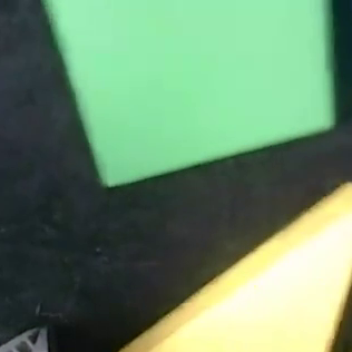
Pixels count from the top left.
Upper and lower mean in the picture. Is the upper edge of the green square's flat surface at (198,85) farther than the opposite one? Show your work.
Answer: Normal (right, down, forward): [0.04, 0.35, -0.94]
Result: no
